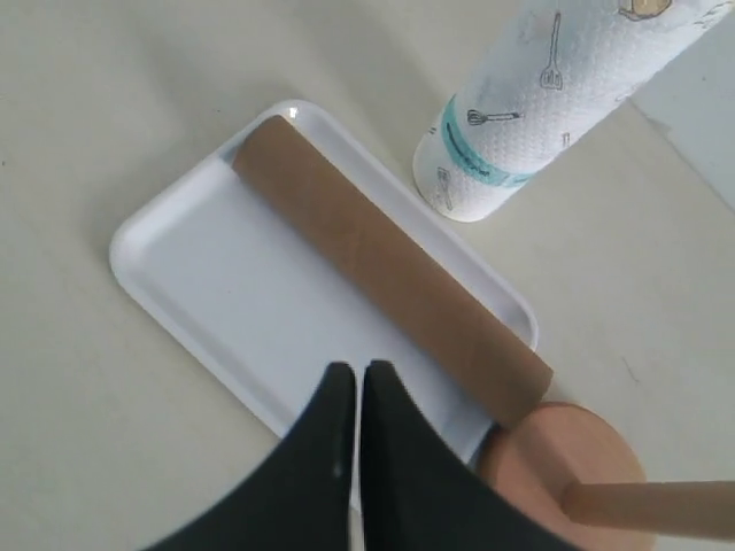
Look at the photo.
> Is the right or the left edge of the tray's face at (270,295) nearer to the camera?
the left edge
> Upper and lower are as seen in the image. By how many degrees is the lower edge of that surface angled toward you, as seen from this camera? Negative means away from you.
16
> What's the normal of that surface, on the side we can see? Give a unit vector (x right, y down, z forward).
x=0.32, y=-0.30, z=-0.90
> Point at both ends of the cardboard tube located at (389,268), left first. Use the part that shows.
(249,136) and (535,405)
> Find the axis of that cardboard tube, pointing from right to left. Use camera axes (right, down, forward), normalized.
x=-0.72, y=-0.69, z=0.11
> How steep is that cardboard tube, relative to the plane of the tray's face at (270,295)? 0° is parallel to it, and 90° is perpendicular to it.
7 degrees
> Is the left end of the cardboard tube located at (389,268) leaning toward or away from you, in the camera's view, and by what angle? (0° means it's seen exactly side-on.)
6 degrees away from me
